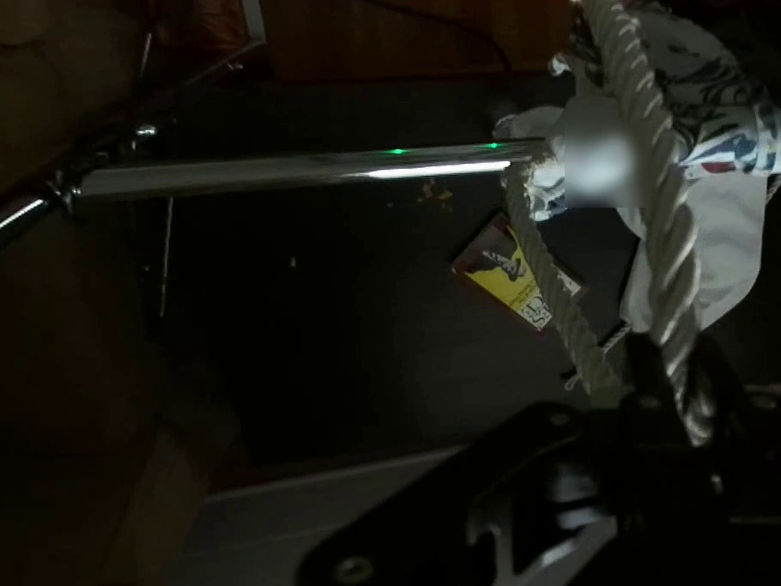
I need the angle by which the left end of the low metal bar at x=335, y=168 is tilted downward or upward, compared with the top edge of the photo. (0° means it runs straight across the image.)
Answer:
4 degrees down
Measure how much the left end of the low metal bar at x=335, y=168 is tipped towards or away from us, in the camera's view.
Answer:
5 degrees away
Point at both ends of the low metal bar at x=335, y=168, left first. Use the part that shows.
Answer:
x=77, y=187 and x=545, y=152
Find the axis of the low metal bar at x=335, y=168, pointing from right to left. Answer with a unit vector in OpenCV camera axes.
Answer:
[-0.99, 0.13, 0.02]
